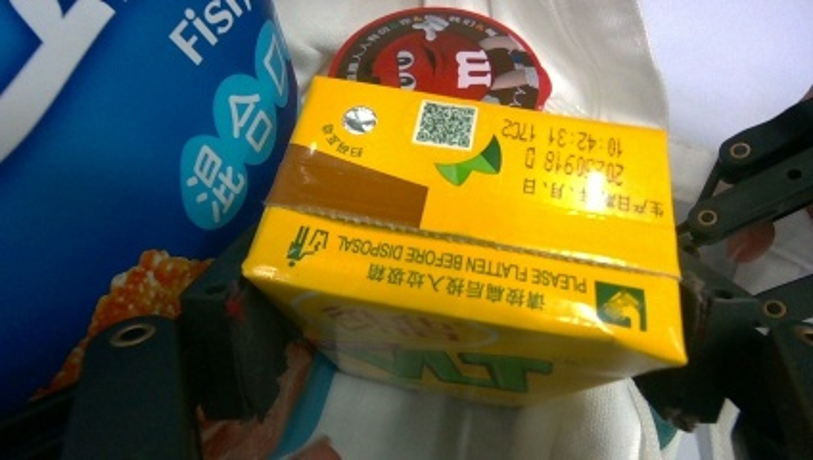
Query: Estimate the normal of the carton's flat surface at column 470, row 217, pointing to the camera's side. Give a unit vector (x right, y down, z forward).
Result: x=-0.02, y=-0.39, z=-0.92
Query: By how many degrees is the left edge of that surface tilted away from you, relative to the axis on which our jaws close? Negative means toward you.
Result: 1
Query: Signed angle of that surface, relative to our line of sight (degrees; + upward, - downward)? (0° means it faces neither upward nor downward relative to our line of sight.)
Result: 25
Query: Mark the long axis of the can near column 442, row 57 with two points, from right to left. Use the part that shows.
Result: column 556, row 70 and column 330, row 44
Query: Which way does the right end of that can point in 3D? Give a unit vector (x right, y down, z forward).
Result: x=0.99, y=0.15, z=-0.07
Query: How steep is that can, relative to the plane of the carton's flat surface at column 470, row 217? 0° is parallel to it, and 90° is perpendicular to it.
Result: 1 deg
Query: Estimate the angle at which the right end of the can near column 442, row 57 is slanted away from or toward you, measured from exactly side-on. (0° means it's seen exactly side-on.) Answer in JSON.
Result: {"direction": "toward", "degrees": 3}
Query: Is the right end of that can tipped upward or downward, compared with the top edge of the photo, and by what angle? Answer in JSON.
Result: {"direction": "down", "degrees": 7}
